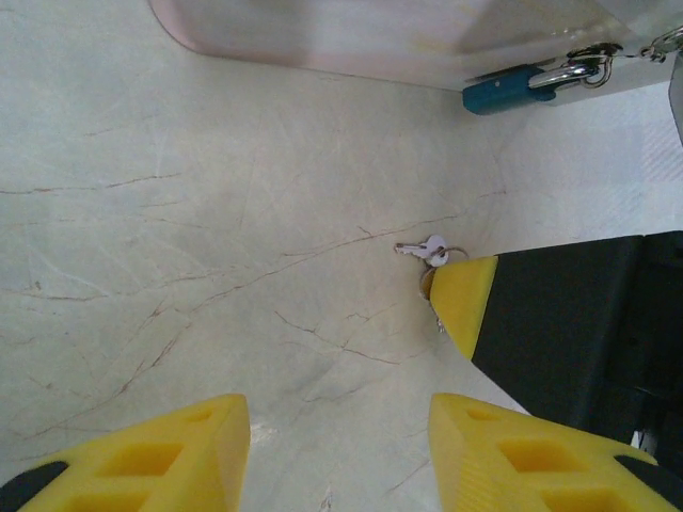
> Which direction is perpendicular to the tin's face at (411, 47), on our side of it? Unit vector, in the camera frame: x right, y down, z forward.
(0.06, 0.99, 0.16)
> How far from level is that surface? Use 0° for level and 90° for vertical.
87°
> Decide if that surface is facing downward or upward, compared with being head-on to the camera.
Down
